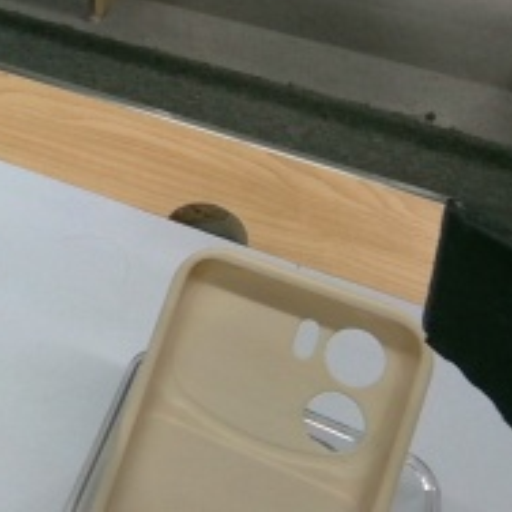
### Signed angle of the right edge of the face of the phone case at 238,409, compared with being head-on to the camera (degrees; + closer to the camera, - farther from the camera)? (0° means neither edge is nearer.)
-5

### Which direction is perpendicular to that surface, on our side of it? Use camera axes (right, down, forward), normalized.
x=0.11, y=-0.07, z=-0.99

